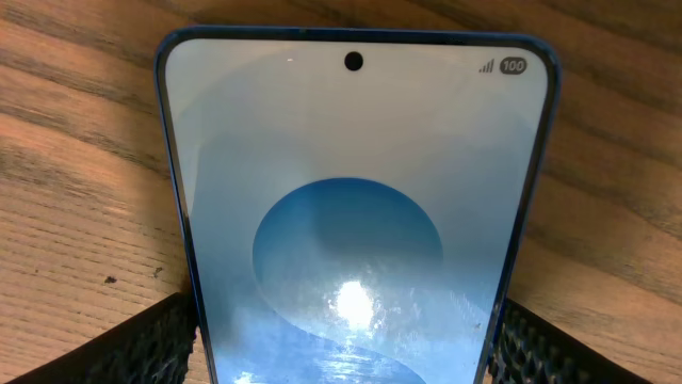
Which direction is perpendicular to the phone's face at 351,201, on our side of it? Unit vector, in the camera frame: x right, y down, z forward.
(-0.05, 0.41, -0.91)
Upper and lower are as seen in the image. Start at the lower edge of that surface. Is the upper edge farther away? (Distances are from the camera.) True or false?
False
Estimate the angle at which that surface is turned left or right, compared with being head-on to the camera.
1 deg left
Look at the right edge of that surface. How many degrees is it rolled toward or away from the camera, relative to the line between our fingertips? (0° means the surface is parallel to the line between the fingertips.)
2 deg toward
